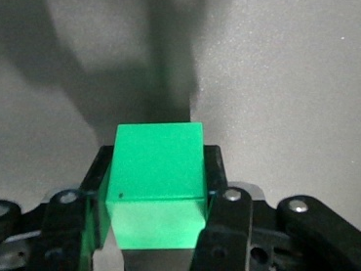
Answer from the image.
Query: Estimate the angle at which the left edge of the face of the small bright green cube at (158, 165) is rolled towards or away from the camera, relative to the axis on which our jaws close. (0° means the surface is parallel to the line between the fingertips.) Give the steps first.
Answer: Normal (right, down, forward): x=-0.05, y=-0.68, z=-0.73
Line between the fingertips: x=1.00, y=-0.02, z=-0.02
Result: Away by 1 degree.
